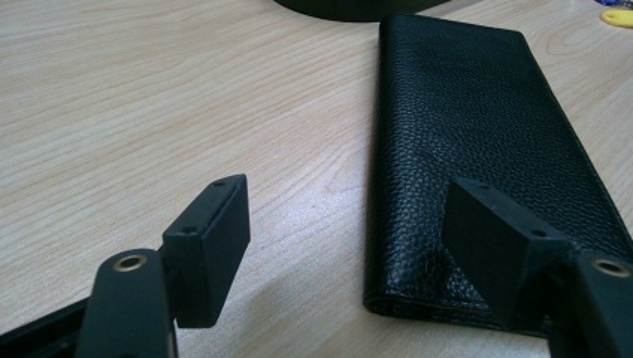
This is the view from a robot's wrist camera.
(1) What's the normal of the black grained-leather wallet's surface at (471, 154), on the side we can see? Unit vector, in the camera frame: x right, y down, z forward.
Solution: x=0.04, y=-0.60, z=-0.80
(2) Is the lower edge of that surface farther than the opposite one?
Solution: no
